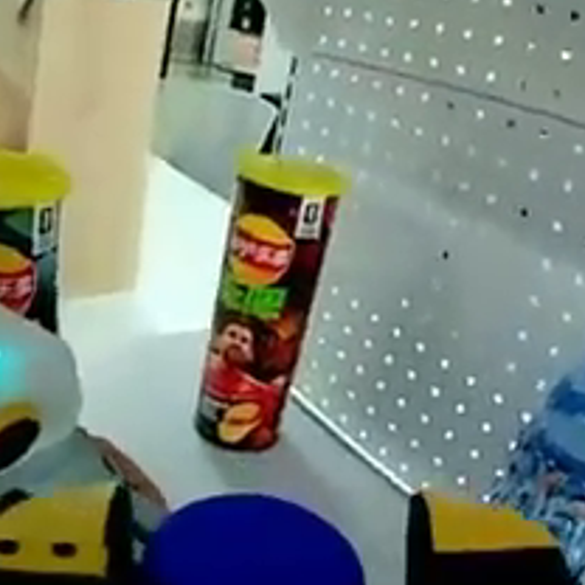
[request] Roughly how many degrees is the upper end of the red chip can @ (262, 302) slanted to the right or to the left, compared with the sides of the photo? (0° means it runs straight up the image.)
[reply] 14 degrees right
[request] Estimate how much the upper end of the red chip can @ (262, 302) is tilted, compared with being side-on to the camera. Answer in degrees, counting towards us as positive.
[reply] 27
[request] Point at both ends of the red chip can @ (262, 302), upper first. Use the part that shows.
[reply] (297, 157) and (227, 446)
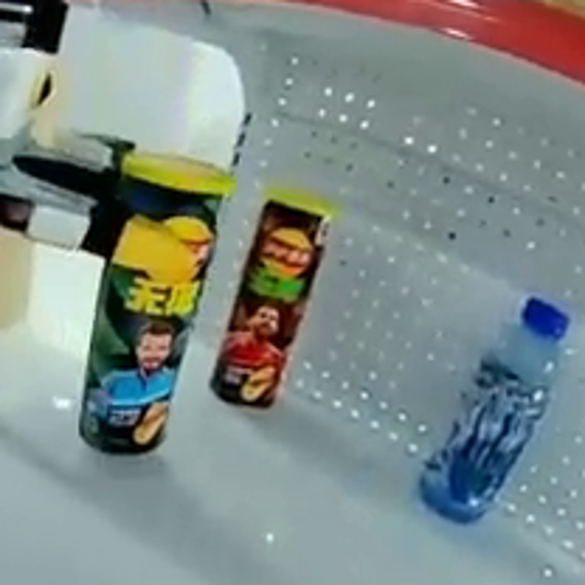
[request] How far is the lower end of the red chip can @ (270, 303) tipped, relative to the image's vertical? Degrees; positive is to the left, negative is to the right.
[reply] 15
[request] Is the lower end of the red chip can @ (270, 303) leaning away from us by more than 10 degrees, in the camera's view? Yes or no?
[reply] yes
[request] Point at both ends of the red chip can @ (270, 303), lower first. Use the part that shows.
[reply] (242, 405) and (298, 202)
